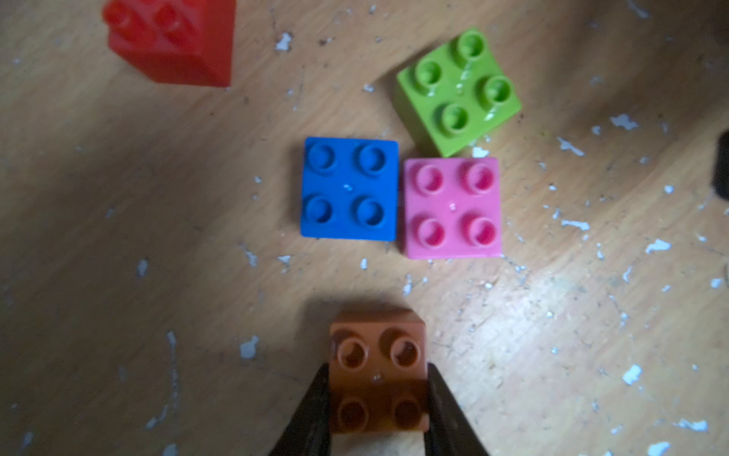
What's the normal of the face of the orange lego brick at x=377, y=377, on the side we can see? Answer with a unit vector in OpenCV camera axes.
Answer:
[-0.01, -0.07, -1.00]
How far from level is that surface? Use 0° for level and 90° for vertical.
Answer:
3 degrees
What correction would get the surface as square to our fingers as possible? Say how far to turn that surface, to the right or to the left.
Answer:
turn it 2 degrees left
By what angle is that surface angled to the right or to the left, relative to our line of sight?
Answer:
3 degrees right
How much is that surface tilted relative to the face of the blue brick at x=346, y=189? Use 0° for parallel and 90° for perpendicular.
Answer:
5 degrees
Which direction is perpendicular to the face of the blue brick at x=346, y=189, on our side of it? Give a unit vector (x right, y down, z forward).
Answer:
[-0.05, 0.01, -1.00]
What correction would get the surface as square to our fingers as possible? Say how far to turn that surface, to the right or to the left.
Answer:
turn it 1 degree right
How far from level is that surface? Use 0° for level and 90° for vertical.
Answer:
3 degrees
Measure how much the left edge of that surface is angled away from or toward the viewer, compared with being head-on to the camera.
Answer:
7 degrees away
